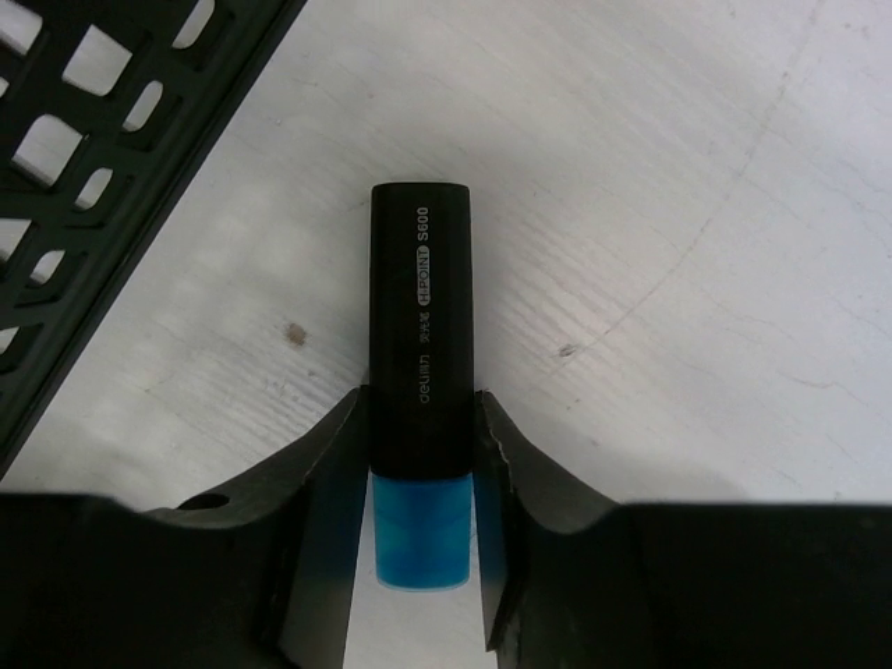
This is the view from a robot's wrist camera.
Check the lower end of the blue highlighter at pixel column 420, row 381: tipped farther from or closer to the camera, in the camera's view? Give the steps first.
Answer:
Ends: lower column 417, row 590; upper column 422, row 182
Axis, upper to lower (right, down, forward): x=-0.02, y=1.00, z=0.09
Result: farther
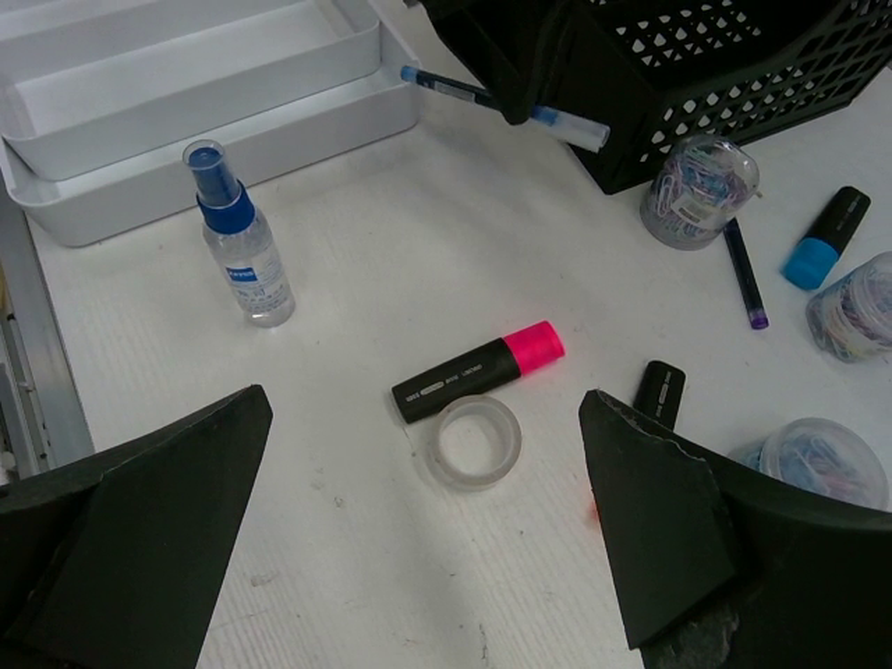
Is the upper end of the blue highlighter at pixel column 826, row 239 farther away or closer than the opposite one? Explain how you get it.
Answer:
Ends: upper column 860, row 190; lower column 796, row 286
Axis, lower to upper (right, down, forward): x=0.66, y=-0.65, z=0.38
Result: farther away
